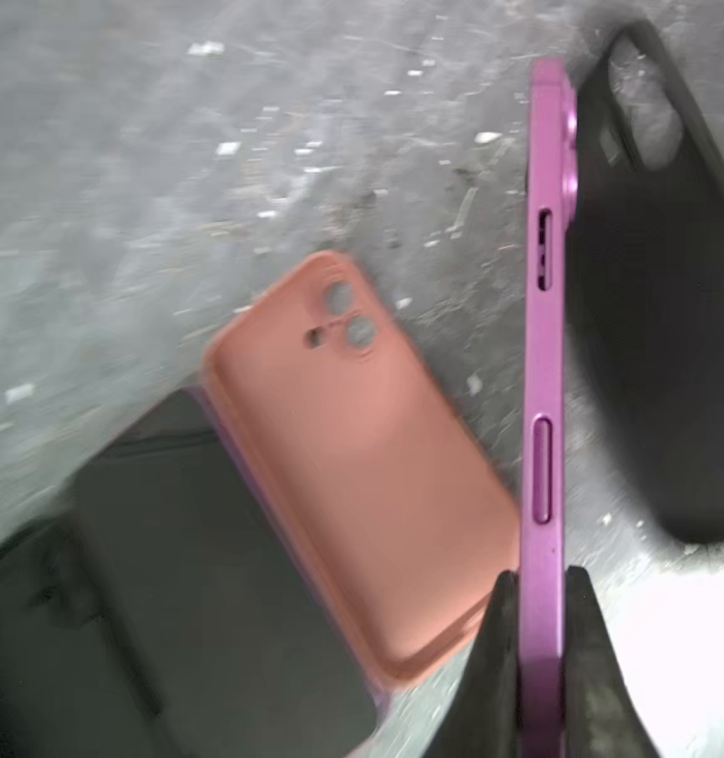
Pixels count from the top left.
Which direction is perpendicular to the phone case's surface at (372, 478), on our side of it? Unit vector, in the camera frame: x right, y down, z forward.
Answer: (-0.47, -0.10, -0.88)
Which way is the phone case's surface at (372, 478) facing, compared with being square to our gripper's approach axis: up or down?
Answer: up
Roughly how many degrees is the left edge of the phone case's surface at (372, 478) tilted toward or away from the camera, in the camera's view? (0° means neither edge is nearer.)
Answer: 27 deg away from the camera
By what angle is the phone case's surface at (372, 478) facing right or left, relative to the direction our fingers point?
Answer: 7 deg left
